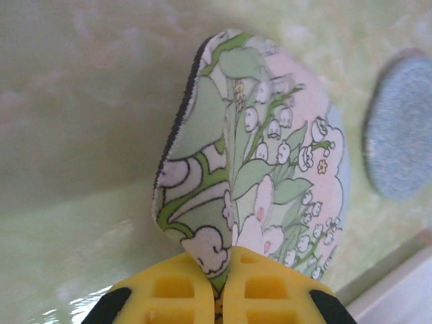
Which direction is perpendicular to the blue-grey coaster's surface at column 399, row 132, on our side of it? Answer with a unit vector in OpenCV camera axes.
(0.46, 0.18, -0.87)

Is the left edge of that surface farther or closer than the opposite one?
closer

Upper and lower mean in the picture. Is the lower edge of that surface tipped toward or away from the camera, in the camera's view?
away from the camera

